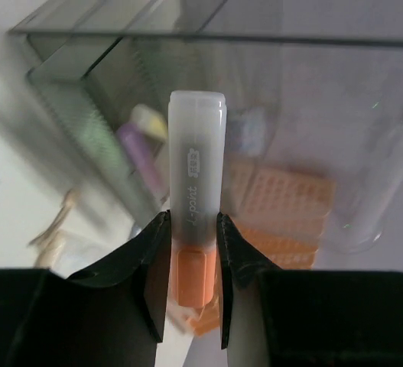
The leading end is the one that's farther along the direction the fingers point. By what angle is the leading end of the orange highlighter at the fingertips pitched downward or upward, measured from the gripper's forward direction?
63° up
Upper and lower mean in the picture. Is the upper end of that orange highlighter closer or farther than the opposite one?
Closer
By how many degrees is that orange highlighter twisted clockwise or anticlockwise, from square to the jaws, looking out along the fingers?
3° clockwise
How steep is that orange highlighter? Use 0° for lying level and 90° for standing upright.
0°
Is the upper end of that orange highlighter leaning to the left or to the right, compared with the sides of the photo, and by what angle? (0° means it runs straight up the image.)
2° right
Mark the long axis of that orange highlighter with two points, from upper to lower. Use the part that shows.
<197, 91> and <191, 307>
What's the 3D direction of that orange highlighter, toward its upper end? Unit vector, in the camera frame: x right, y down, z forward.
(0.04, -0.92, -0.39)
